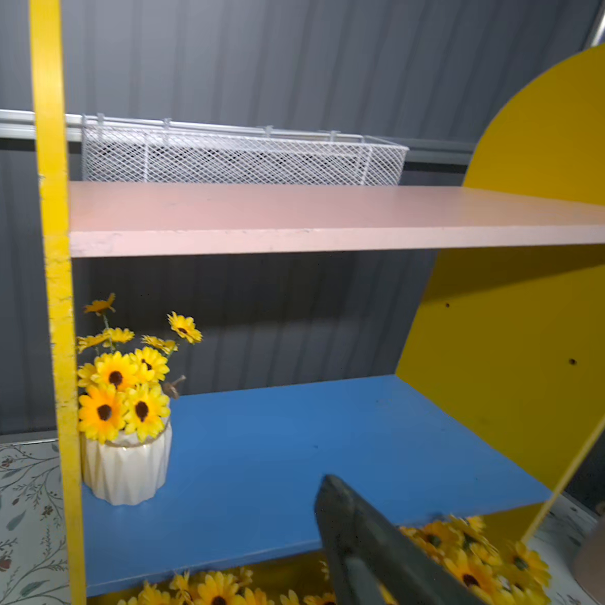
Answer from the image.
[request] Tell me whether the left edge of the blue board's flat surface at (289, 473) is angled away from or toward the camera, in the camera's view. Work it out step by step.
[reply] Normal (right, down, forward): [0.21, -0.91, -0.35]
Result: toward the camera
